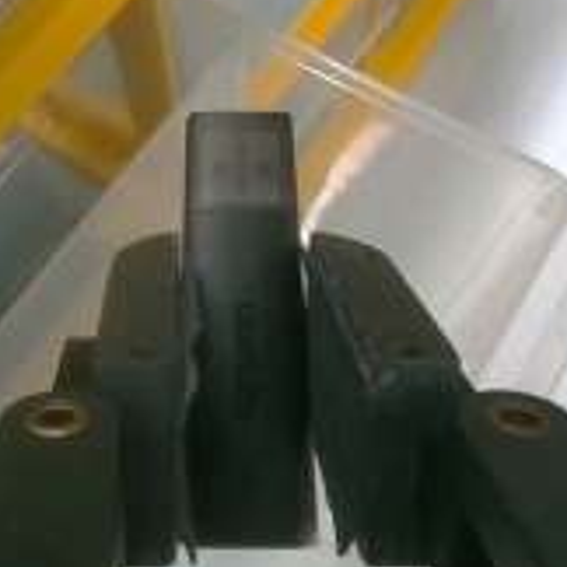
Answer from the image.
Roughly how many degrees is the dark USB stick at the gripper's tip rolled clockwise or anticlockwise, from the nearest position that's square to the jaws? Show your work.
Ends: upper (236, 111); lower (263, 544)
Axis, lower to upper (right, down, forward): (-0.07, -0.95, 0.29)
Fingers: (-0.14, -0.34, 0.93)
Result: 2 degrees anticlockwise
